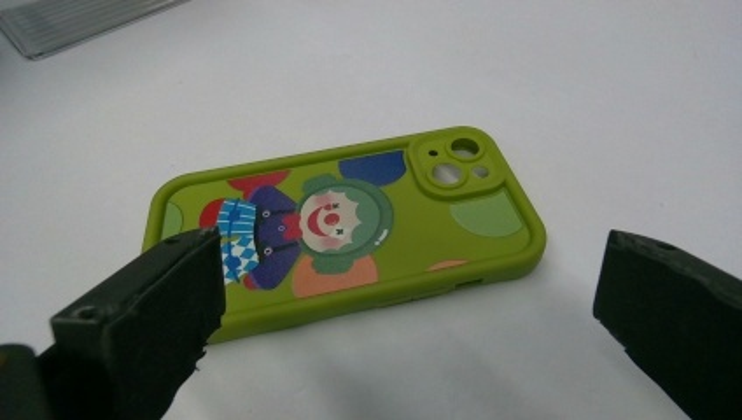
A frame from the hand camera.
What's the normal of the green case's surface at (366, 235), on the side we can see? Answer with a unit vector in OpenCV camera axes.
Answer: x=-0.05, y=-0.60, z=-0.80
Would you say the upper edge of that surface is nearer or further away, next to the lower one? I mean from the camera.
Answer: Further away.
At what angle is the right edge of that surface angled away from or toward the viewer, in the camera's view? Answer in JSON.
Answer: {"direction": "toward", "degrees": 4}
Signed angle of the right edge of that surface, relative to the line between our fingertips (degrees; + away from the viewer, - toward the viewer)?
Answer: -3
